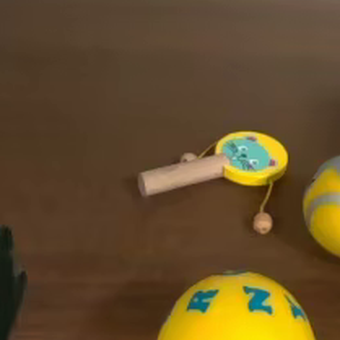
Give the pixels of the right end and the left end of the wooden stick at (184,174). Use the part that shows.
(228,163) and (138,185)
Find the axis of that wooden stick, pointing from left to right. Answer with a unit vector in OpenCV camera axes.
[0.93, -0.21, 0.32]
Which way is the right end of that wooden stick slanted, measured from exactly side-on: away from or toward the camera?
away
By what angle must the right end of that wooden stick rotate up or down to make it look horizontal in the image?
turn it down by 14 degrees
